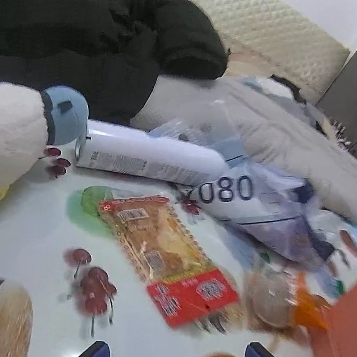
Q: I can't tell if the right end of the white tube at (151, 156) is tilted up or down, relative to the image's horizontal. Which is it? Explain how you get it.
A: Ends: right (226, 174); left (76, 143)
Result: down
